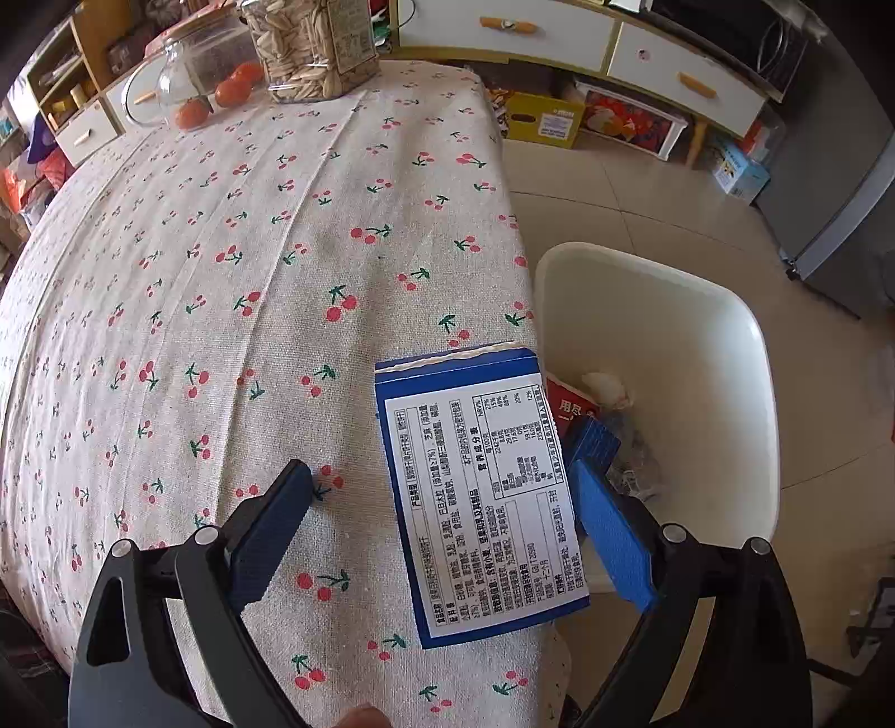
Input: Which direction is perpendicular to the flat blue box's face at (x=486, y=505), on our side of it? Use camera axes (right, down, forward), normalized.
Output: x=0.05, y=-0.39, z=-0.92
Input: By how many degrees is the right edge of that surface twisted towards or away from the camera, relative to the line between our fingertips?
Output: Away by 1°
